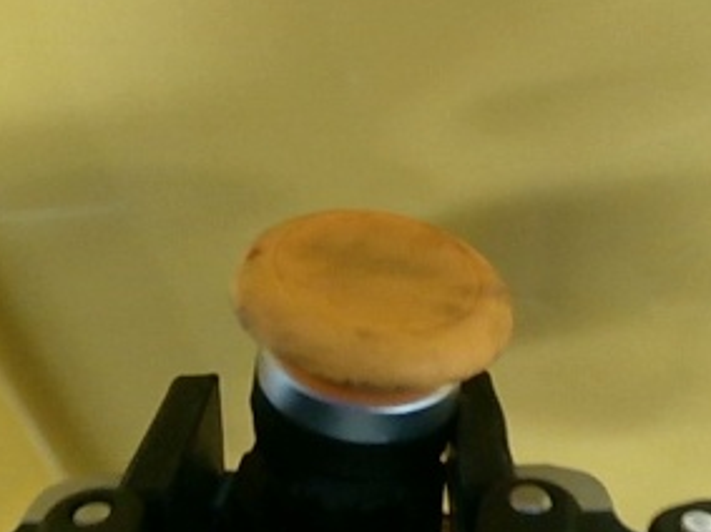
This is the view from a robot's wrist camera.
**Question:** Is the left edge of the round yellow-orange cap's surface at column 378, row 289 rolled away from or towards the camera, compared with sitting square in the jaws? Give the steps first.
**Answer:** Normal (right, down, forward): [0.13, -0.73, -0.67]
Line between the fingertips: [1.00, -0.01, -0.03]
Result: towards

